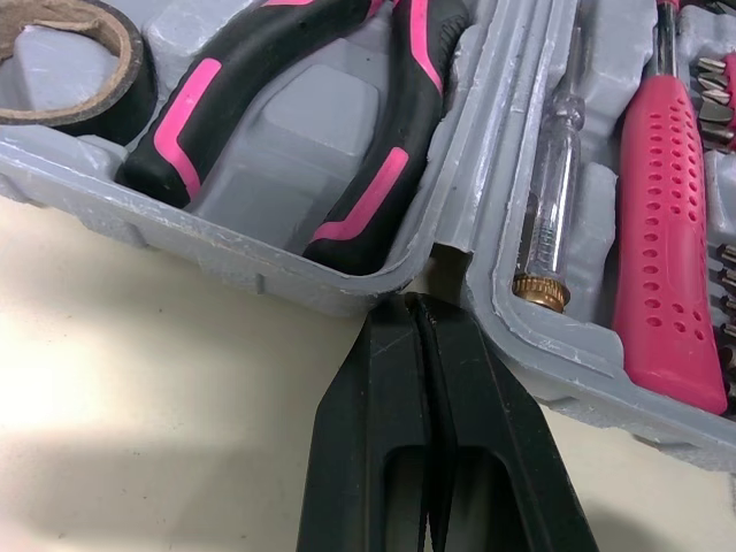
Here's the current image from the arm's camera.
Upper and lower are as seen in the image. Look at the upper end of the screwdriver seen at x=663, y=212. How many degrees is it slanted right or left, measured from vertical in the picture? 2° left
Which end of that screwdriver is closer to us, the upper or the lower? lower
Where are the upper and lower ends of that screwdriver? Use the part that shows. x=656, y=1 and x=668, y=408
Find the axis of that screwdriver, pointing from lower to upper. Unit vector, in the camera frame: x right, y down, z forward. x=0.30, y=-0.82, z=0.49
